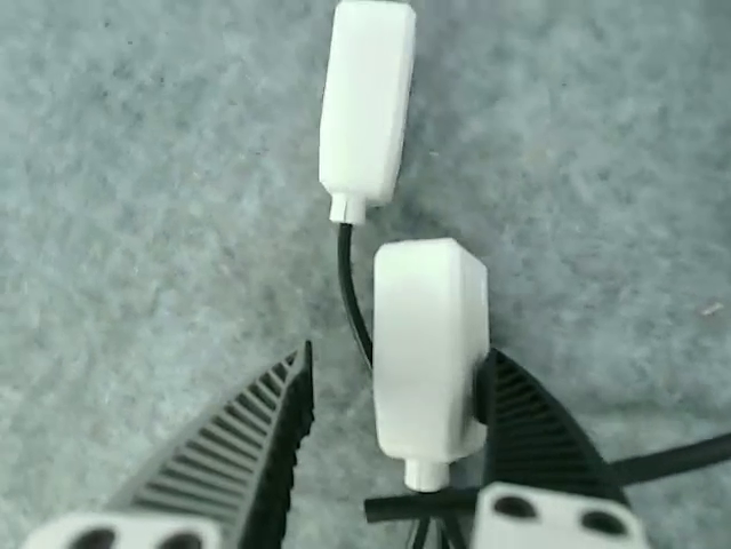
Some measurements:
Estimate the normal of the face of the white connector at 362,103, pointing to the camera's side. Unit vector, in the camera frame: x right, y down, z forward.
(-0.14, -0.02, -0.99)
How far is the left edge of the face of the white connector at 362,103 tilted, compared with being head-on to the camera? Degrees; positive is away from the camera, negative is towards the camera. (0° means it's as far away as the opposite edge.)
9
